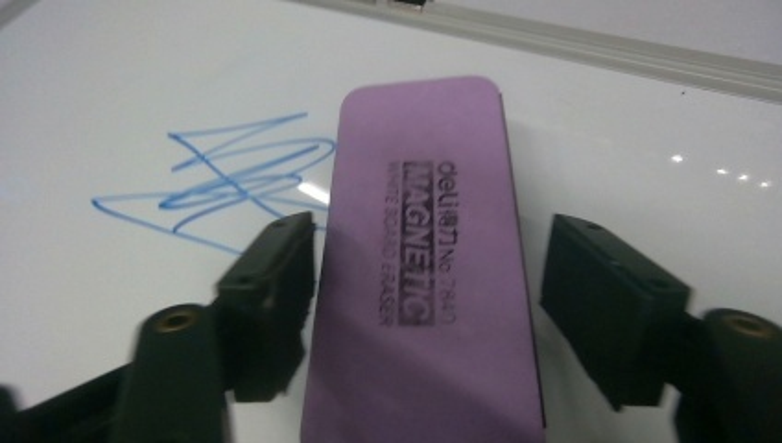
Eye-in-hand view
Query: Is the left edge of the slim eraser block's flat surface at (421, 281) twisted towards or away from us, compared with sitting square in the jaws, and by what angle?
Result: 8 degrees away from us.
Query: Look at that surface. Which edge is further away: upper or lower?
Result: The upper edge.
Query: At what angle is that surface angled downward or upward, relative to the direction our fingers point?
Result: 41 degrees upward.
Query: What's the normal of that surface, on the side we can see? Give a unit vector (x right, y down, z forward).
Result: [-0.13, -0.40, -0.91]
